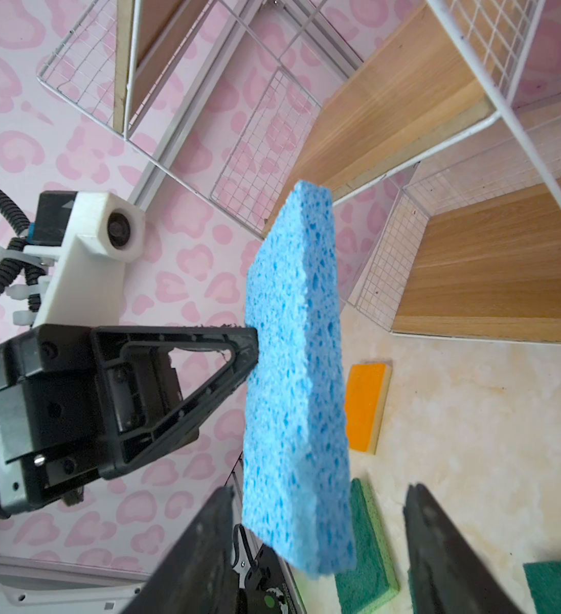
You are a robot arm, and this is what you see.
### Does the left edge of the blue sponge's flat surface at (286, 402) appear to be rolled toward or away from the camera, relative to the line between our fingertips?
away

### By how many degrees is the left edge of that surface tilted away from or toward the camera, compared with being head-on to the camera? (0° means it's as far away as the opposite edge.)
70 degrees away

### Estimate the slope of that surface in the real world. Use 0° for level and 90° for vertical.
21 degrees

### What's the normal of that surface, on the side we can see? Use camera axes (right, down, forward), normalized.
(-0.94, -0.10, -0.32)

